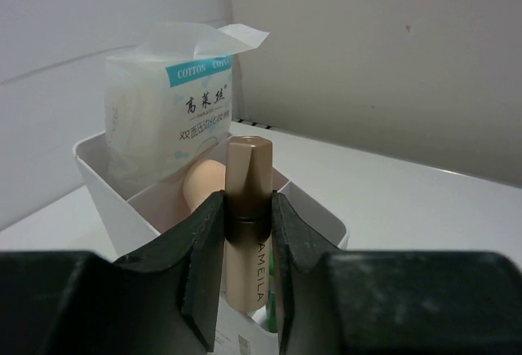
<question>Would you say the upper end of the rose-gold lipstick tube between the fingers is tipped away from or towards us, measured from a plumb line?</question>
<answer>Away.</answer>
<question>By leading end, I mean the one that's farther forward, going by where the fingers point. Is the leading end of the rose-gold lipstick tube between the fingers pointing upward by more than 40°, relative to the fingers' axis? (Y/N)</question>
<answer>Y</answer>
